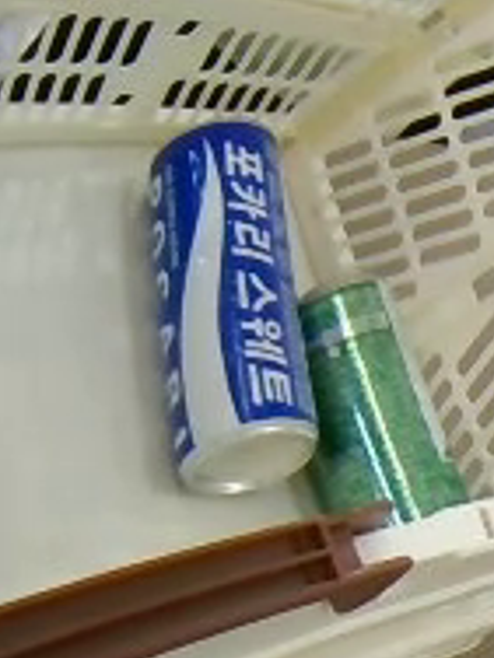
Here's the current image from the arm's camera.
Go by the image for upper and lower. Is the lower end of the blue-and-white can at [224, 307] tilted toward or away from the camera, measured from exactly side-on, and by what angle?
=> 27 degrees toward
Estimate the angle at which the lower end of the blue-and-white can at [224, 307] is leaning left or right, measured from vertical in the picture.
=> 6 degrees right
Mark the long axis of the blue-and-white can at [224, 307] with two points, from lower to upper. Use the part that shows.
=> [250, 490] and [210, 123]
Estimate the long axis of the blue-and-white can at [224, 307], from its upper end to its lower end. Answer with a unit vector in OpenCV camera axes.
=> (0.16, 0.89, -0.42)
